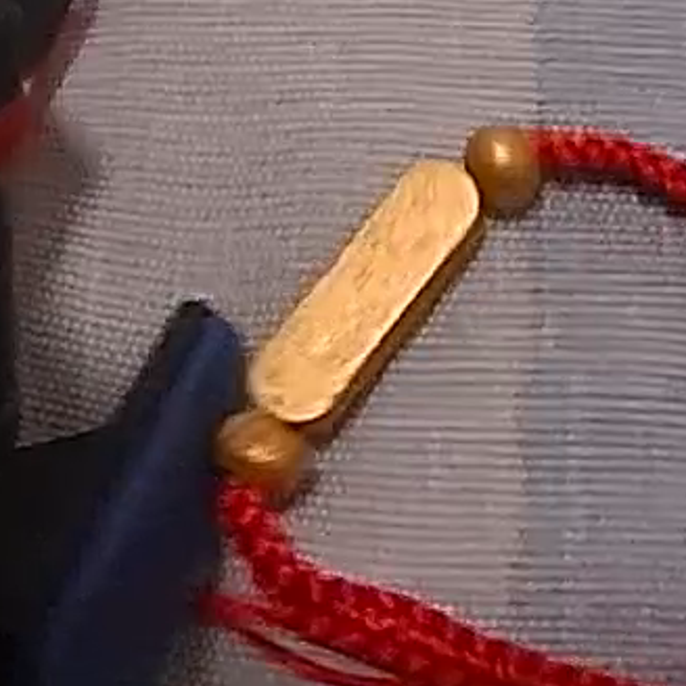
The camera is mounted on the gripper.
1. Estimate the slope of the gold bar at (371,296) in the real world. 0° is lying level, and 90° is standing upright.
2 deg
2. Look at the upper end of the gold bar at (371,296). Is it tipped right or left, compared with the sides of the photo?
Right
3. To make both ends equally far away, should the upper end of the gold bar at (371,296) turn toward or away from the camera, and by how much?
Turn it toward the camera by 16 deg
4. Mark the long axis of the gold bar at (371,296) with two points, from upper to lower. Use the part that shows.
(470,173) and (272,419)
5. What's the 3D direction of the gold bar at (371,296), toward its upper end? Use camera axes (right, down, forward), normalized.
x=0.61, y=-0.76, z=0.23
